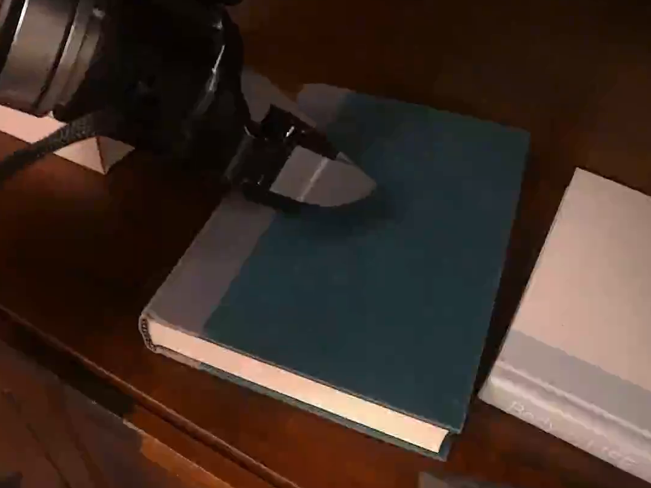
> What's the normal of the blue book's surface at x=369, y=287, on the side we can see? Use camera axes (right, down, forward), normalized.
x=0.07, y=-0.71, z=-0.70
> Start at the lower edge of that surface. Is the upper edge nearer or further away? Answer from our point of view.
Further away
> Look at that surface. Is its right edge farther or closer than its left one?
Farther
